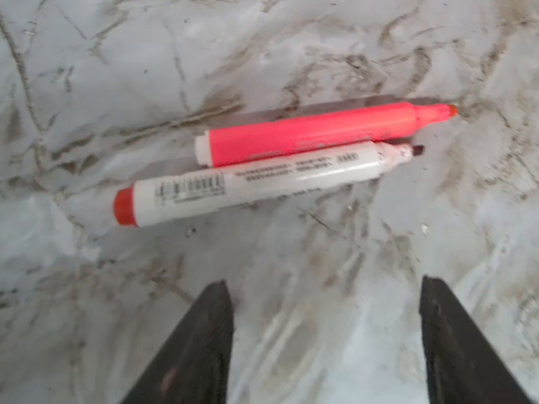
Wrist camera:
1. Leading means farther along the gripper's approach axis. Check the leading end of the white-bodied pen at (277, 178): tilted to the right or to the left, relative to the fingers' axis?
right
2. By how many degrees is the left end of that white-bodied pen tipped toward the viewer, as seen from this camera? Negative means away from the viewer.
8
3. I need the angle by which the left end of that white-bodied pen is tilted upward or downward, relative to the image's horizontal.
down by 11°
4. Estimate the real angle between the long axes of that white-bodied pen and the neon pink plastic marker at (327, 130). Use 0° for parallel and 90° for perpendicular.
1°
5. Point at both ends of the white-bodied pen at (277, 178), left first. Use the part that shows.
(113, 210) and (423, 149)
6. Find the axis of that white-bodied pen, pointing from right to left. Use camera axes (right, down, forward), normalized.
x=-0.98, y=0.17, z=-0.09
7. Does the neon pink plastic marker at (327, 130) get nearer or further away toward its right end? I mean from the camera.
further away
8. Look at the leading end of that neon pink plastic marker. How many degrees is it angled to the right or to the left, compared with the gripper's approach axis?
right by 75°
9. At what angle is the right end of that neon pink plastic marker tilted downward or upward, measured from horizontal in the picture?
up by 9°
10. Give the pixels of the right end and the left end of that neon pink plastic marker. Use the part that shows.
(457, 111) and (194, 150)
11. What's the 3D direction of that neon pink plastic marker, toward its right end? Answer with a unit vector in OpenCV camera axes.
x=0.99, y=-0.15, z=0.08
